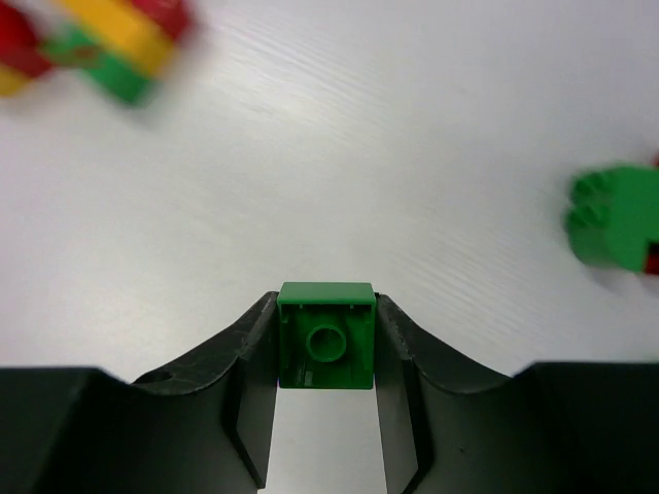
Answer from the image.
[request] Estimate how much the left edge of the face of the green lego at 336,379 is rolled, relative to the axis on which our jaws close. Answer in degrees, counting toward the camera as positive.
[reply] 1
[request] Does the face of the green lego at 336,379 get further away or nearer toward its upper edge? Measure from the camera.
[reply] nearer
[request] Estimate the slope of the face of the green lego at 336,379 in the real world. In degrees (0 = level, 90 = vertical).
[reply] 3 degrees
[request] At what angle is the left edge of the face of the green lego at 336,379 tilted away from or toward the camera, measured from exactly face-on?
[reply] 1 degree toward
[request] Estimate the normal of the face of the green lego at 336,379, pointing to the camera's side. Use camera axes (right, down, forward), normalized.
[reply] [0.00, 0.10, -1.00]
